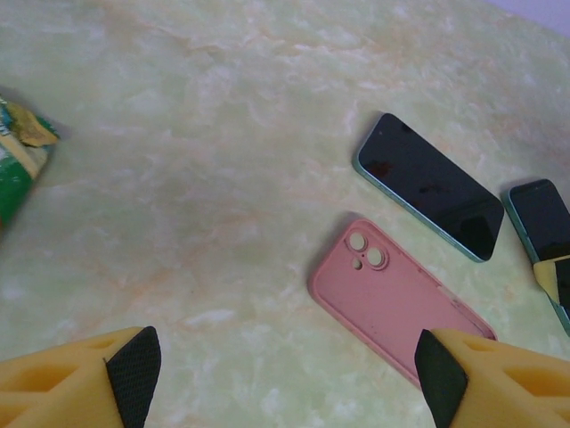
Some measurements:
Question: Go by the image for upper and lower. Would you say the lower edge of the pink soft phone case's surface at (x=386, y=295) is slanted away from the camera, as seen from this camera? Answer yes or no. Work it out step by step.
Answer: Normal (right, down, forward): (0.31, -0.34, -0.89)
Result: no

